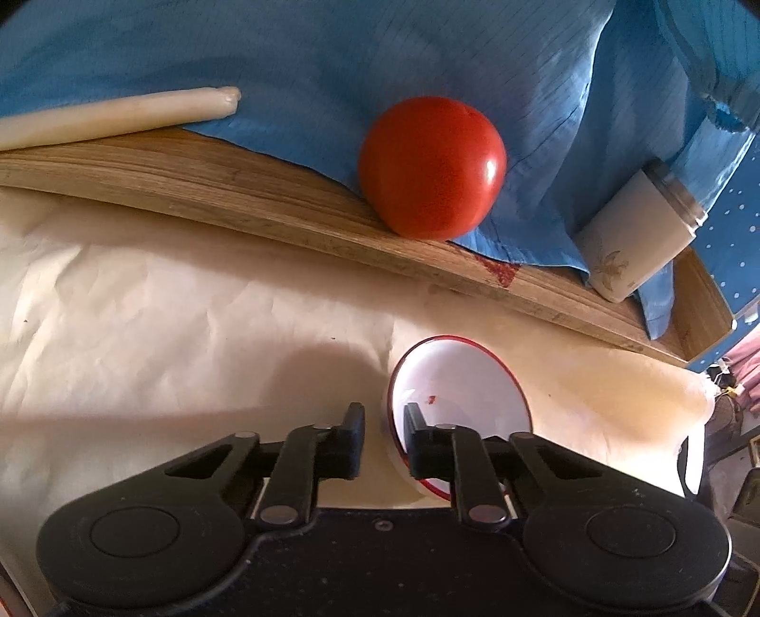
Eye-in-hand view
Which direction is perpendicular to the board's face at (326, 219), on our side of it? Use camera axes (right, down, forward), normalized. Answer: x=0.38, y=-0.48, z=-0.79
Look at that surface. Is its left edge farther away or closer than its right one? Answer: closer
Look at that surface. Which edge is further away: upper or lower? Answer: upper
